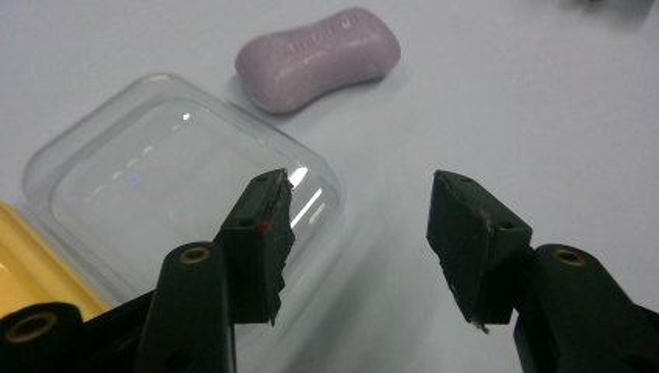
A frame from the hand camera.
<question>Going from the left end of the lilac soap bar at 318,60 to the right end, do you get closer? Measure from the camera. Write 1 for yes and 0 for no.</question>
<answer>0</answer>
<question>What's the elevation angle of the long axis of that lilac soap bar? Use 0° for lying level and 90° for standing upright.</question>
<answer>1°</answer>
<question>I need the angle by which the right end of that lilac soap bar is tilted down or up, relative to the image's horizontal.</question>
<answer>Up by 18°</answer>
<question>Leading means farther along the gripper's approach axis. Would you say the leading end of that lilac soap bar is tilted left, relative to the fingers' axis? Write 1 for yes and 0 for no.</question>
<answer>0</answer>
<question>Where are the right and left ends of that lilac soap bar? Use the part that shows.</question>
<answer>397,35 and 242,86</answer>
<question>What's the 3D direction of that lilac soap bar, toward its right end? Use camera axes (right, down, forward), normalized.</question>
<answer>[0.88, -0.39, 0.26]</answer>
